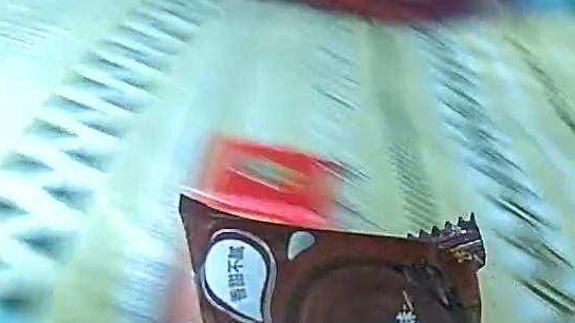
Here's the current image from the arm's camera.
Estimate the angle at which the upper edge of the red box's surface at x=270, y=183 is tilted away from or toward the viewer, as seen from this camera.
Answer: 58 degrees away from the viewer.
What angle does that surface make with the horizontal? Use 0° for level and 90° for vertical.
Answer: 2 degrees.
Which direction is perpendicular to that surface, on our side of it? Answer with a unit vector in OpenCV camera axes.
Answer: (0.17, -0.86, -0.49)
